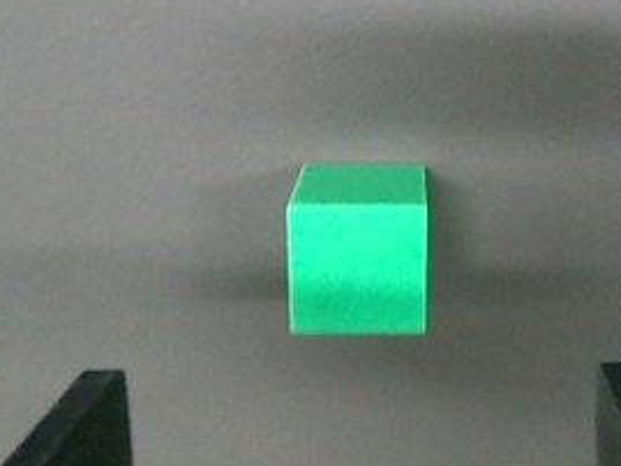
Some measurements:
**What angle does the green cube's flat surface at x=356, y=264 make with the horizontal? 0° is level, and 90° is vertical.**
1°

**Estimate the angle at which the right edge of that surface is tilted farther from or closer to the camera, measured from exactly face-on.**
4° closer to the camera

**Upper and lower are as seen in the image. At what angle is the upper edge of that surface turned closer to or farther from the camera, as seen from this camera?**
24° closer to the camera

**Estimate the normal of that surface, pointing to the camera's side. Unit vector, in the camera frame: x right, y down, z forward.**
(-0.11, 0.37, -0.92)

